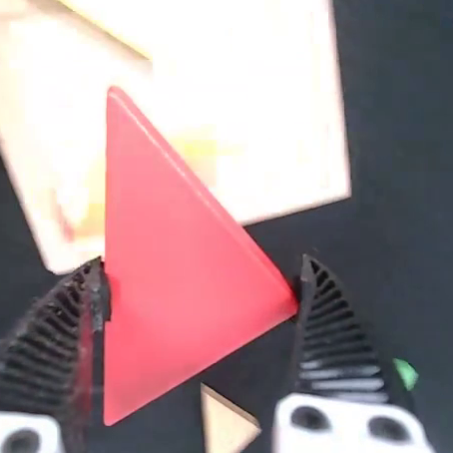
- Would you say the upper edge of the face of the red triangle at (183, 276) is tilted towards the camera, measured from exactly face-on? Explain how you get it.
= Normal (right, down, forward): x=-0.07, y=0.39, z=-0.92
Result: Yes
